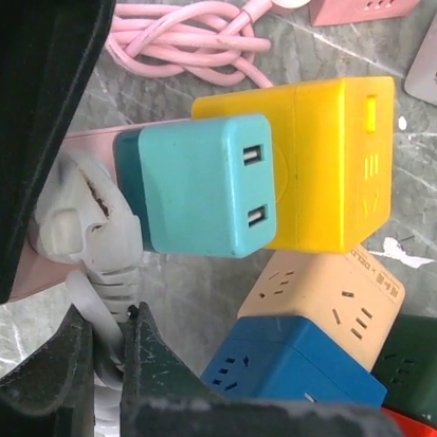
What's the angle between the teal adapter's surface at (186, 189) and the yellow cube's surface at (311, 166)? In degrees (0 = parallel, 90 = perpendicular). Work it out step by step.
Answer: Normal (right, down, forward): x=-0.52, y=0.21, z=-0.83
Other normal: x=-0.50, y=0.20, z=-0.84
Result: 1°
